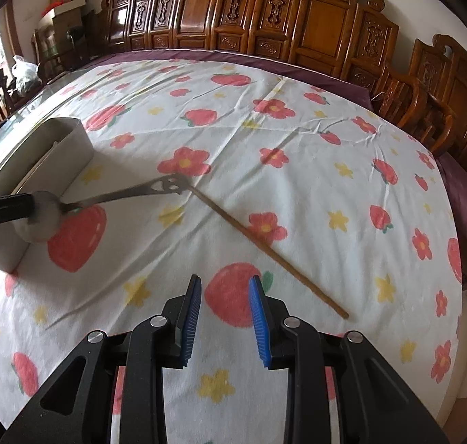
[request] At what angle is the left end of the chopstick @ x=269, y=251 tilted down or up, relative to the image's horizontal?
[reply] 39 degrees up
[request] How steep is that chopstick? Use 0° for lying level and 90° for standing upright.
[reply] 0 degrees
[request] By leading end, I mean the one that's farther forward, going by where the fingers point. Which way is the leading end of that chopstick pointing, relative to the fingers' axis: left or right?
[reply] left
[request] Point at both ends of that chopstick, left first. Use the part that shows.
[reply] x=187, y=185 and x=348, y=317
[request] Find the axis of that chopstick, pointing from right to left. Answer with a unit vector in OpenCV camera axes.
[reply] [-0.74, -0.60, 0.30]
